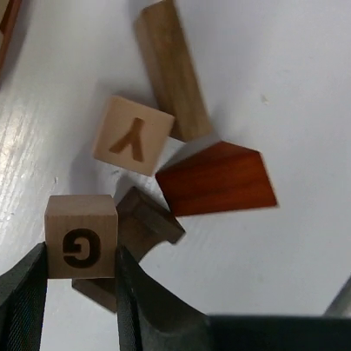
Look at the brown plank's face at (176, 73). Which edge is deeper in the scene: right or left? right
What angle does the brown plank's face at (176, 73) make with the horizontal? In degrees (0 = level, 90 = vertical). 3 deg
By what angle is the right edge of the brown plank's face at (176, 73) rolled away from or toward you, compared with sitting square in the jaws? 0 deg
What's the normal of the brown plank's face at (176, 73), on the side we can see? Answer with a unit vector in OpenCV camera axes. (0.21, 0.22, -0.95)
